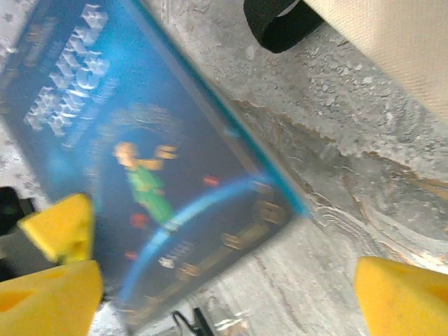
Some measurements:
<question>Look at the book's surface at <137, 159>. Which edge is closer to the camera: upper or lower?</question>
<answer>The upper edge.</answer>
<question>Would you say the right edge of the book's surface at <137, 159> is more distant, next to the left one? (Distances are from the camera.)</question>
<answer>No.</answer>
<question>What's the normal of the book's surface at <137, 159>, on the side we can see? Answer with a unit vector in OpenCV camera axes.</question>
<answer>(-0.48, 0.13, -0.87)</answer>
